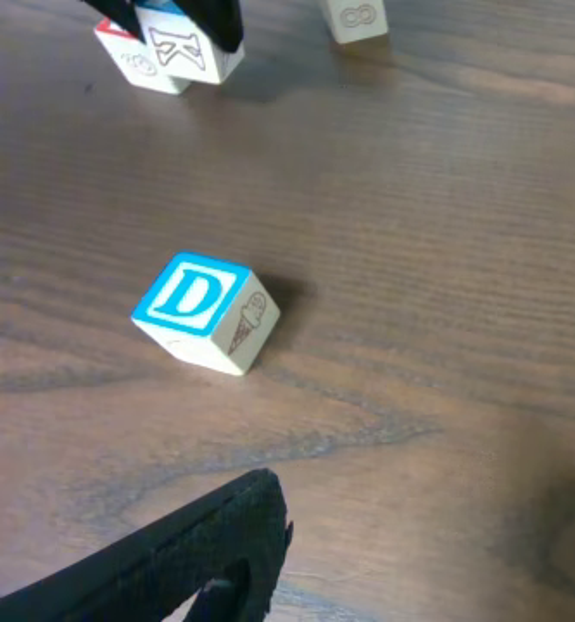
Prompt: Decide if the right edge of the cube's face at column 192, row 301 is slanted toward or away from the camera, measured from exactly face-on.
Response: toward

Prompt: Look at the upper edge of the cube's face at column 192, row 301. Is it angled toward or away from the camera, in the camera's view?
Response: away

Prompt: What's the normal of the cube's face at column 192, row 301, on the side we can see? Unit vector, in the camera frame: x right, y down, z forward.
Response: x=-0.33, y=-0.48, z=-0.81

